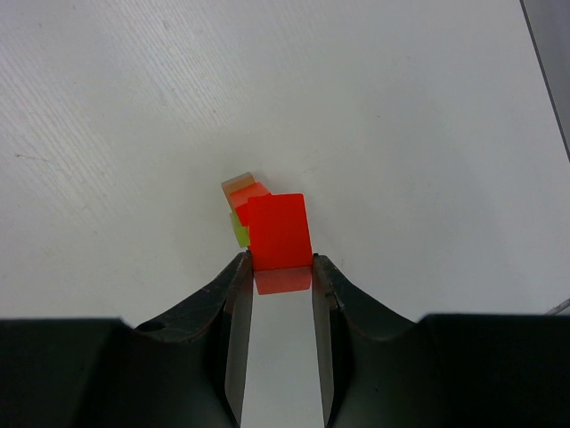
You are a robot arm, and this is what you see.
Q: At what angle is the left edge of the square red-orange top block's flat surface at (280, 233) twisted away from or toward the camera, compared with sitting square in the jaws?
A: 6 deg toward the camera
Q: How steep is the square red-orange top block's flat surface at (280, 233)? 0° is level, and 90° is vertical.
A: 35 deg
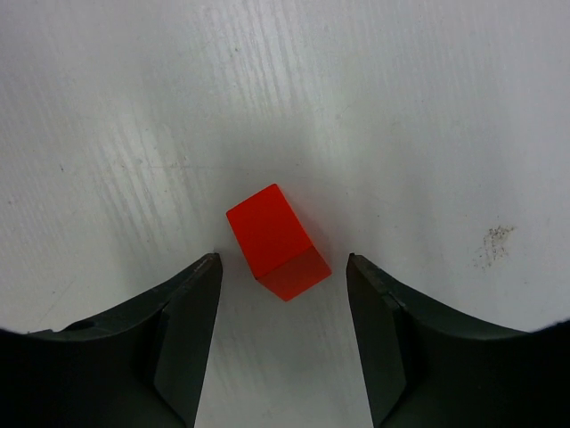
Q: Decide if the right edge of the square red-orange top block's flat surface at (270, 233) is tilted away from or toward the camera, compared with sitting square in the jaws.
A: Toward the camera
